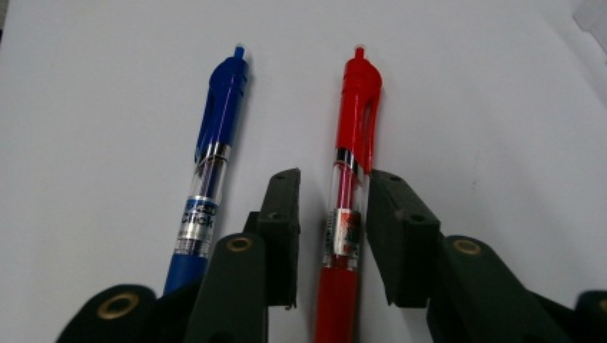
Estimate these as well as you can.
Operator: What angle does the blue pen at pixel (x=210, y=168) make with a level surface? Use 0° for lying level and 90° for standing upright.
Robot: 0°
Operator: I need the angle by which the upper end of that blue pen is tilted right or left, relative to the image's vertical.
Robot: 12° right
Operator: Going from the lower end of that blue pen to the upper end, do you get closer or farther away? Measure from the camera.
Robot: Farther away
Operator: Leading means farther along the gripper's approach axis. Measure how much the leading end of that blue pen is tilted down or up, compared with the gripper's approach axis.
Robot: 48° up
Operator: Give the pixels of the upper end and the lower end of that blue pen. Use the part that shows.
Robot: (x=236, y=45) and (x=183, y=295)
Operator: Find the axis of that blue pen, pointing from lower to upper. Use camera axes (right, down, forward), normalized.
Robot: x=0.07, y=-0.91, z=0.40
